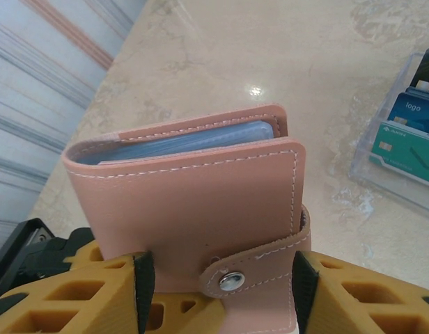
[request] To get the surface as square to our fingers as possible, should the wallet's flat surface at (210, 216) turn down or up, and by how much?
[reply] Turn it up by 5 degrees.
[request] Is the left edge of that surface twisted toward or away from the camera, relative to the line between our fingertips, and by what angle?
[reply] Toward by 3 degrees.
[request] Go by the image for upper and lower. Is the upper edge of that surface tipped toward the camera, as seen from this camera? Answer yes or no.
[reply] Yes.
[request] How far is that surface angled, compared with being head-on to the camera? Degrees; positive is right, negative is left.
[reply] 1
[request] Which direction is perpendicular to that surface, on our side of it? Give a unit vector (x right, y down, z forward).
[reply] [0.02, 0.53, -0.85]
